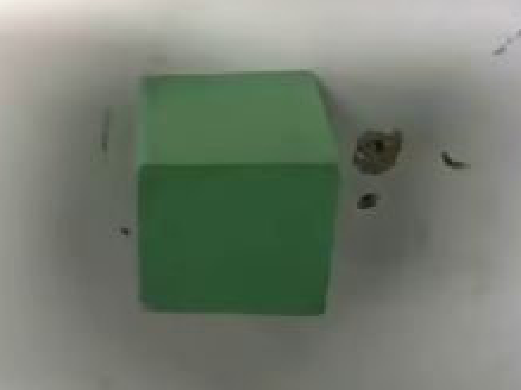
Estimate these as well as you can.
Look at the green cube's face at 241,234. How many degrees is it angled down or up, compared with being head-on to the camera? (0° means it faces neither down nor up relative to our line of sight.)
down by 34°
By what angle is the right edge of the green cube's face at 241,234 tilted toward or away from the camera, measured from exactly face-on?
away by 5°
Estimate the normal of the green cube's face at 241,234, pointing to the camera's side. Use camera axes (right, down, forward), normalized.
(0.09, 0.53, -0.85)
